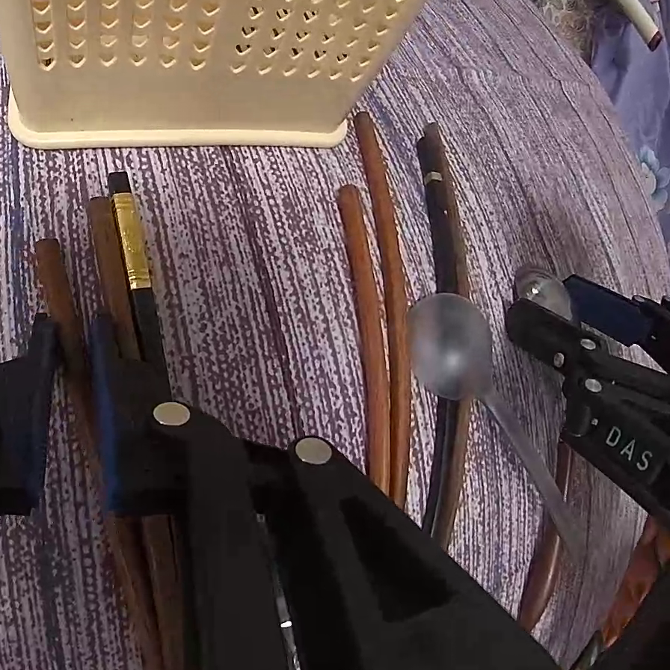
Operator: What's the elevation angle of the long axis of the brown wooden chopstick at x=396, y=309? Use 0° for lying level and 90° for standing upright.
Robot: 0°
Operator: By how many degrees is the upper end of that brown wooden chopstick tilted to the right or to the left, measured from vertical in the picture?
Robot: 5° left
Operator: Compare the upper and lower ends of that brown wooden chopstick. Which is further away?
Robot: upper
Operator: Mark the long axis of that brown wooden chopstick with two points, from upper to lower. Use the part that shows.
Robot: x=359, y=112 and x=394, y=508
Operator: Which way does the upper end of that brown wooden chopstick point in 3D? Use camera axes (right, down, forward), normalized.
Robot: x=-0.06, y=-0.97, z=0.23
